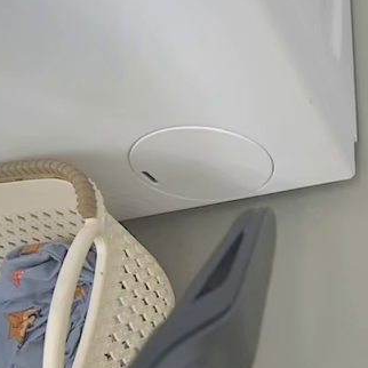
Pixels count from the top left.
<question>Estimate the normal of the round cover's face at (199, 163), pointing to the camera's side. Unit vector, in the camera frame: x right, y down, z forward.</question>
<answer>(-0.11, 0.87, -0.49)</answer>
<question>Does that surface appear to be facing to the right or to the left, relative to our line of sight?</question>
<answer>to the left</answer>
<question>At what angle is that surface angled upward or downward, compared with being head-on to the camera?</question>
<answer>59° downward</answer>
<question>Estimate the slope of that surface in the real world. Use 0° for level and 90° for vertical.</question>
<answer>89°</answer>
